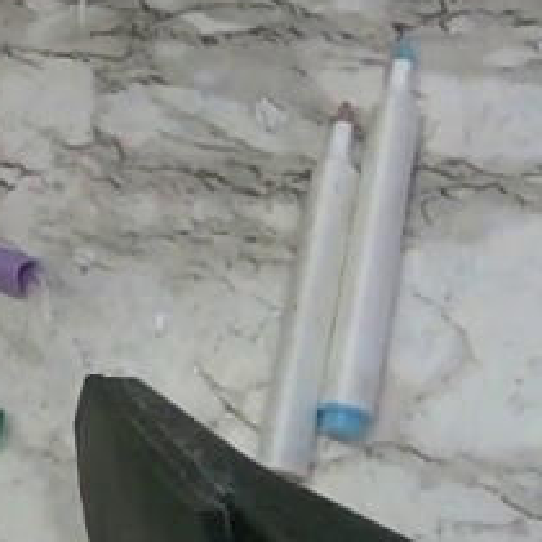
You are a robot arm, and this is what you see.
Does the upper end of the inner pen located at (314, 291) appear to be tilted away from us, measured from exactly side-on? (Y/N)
Y
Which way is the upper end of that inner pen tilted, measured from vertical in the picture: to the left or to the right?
To the right.
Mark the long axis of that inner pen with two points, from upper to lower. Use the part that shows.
(347, 109) and (280, 472)
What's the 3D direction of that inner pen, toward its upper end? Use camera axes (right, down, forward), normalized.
x=0.18, y=-0.96, z=0.22
